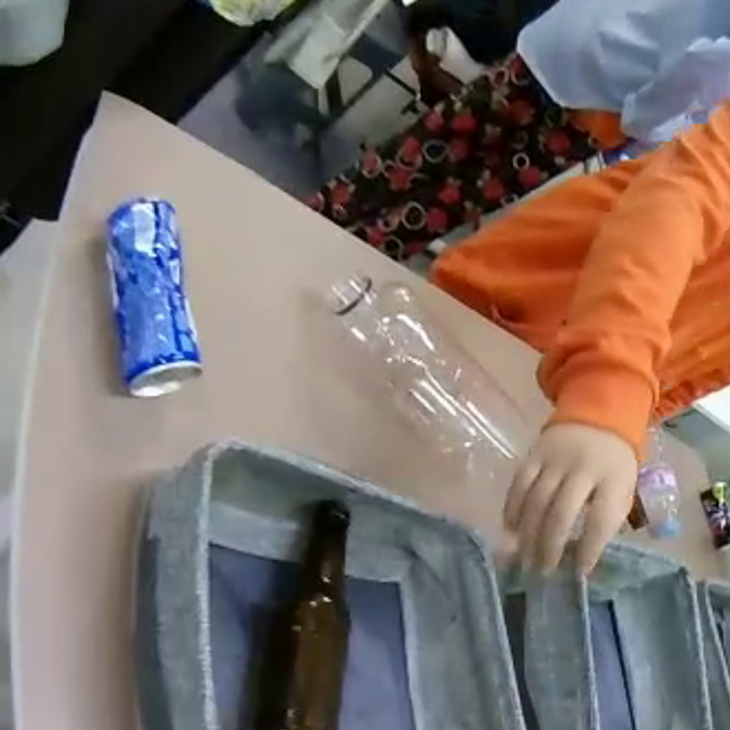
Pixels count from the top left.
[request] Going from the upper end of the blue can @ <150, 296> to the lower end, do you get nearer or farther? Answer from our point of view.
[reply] Nearer
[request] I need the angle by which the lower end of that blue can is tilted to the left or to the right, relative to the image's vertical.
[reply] 5° right
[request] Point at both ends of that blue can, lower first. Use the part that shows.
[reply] <162, 394> and <143, 198>
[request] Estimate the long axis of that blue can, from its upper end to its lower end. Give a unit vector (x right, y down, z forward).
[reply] (0.22, 0.92, -0.32)
